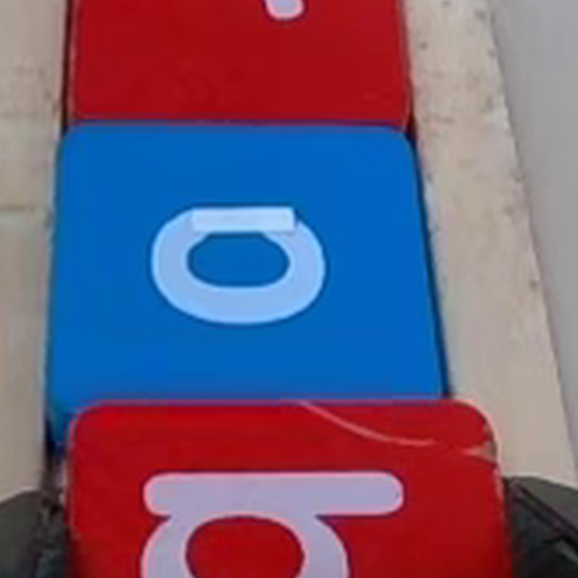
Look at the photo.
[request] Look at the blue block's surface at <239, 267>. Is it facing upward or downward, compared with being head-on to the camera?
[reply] up
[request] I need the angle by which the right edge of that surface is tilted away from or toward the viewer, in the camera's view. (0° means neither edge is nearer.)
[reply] 3 degrees away
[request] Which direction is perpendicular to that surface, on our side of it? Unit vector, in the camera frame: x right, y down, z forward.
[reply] x=0.08, y=-0.58, z=-0.81
